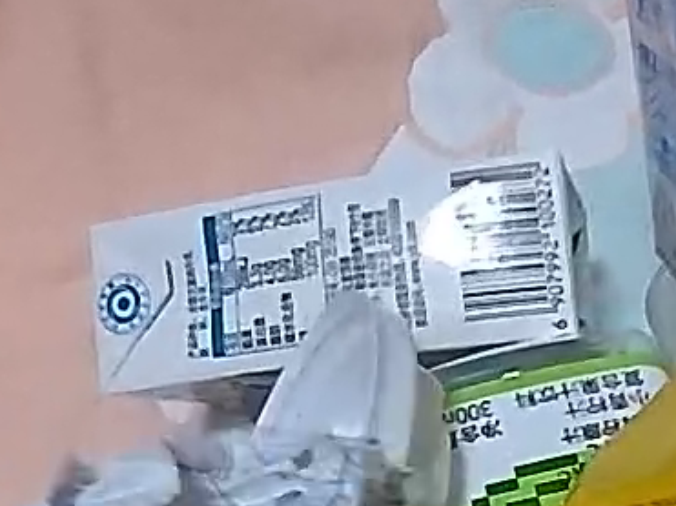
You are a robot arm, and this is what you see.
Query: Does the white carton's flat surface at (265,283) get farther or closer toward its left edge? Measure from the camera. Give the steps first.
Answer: Normal (right, down, forward): (-0.34, -0.20, -0.92)
Result: farther
